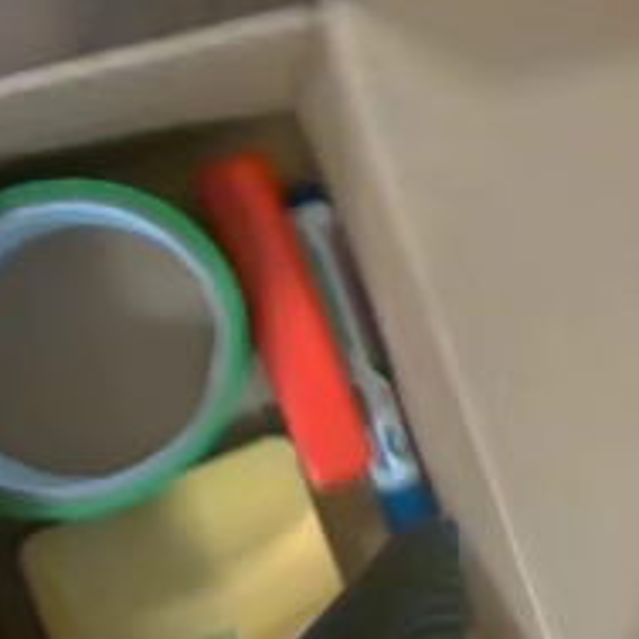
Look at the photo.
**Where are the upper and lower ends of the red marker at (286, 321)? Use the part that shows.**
(226, 159) and (348, 485)

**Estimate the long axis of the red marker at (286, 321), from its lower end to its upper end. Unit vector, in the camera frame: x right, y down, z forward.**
(-0.36, -0.93, 0.12)

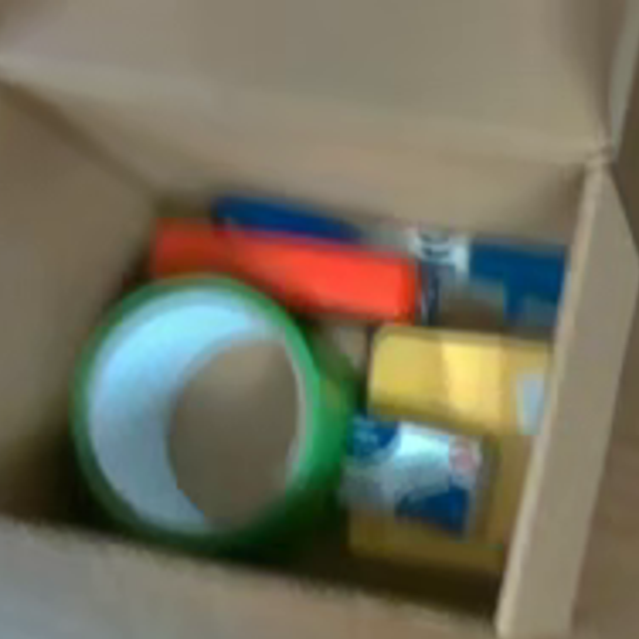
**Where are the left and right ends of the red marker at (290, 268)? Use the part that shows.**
(151, 236) and (420, 297)

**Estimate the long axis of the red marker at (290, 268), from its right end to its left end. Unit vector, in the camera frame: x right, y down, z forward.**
(-0.86, -0.18, 0.48)

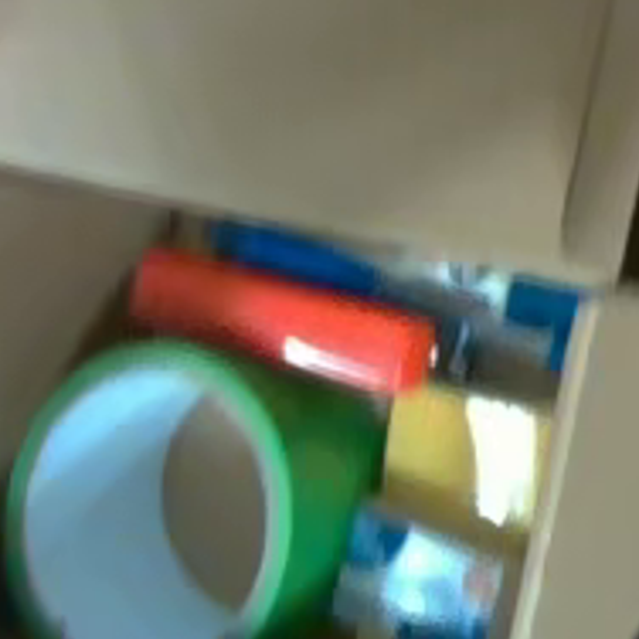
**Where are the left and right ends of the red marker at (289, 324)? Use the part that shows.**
(135, 277) and (432, 367)

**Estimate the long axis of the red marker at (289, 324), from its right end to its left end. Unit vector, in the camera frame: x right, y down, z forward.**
(-0.75, -0.25, 0.61)

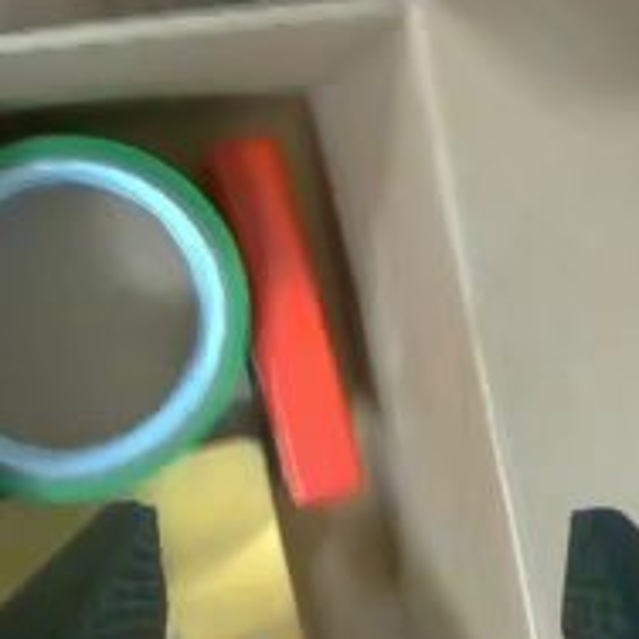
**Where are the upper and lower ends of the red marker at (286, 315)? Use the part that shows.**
(249, 135) and (326, 501)

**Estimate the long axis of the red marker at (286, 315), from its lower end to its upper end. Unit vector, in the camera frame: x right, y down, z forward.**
(-0.21, -0.98, 0.04)

